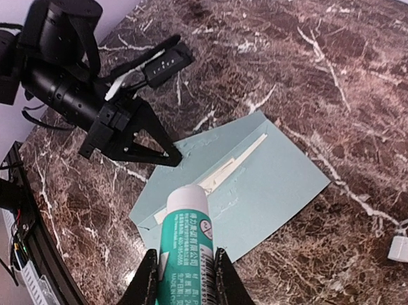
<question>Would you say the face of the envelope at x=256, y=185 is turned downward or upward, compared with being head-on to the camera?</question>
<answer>Up</answer>
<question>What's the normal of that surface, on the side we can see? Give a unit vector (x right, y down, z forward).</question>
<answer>(-0.33, -0.38, -0.86)</answer>
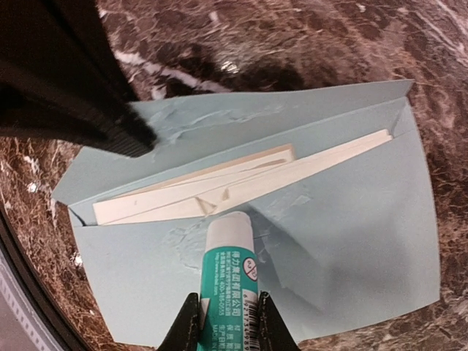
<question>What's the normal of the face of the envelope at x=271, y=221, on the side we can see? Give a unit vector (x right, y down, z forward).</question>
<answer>(-0.25, 0.05, -0.97)</answer>
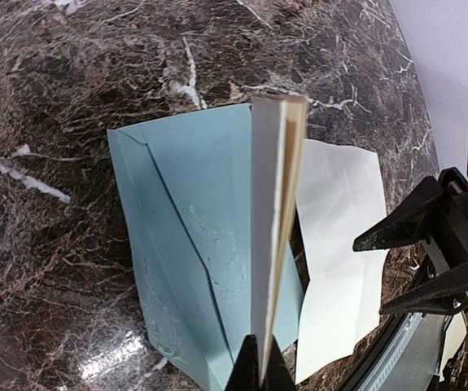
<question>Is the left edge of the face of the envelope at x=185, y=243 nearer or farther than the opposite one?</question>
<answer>Nearer</answer>
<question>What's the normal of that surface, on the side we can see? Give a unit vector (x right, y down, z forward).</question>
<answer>(0.56, -0.06, -0.82)</answer>
